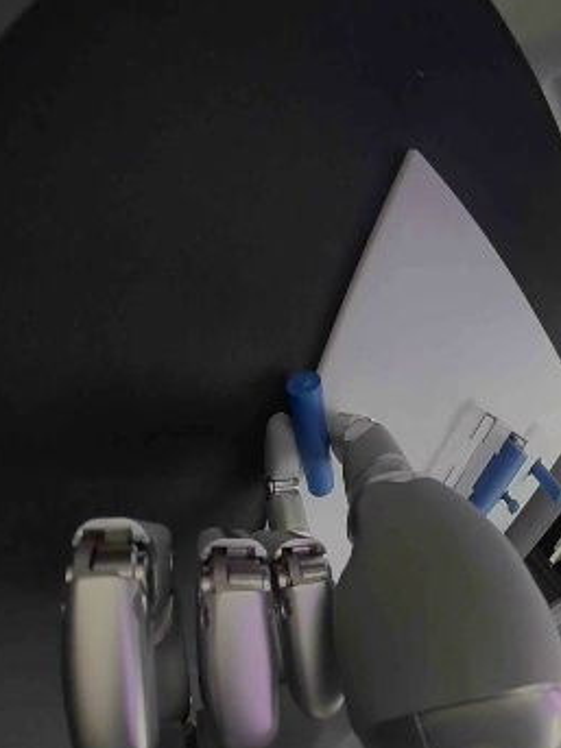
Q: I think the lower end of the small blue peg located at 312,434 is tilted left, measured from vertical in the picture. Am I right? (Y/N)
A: N
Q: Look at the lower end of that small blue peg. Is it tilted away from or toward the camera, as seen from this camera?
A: Away
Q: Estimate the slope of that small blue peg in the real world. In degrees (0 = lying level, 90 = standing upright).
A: 5°
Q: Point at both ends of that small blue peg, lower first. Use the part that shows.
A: 323,496 and 300,372
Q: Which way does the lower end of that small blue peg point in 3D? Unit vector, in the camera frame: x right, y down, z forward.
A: (0.24, 0.88, 0.41)
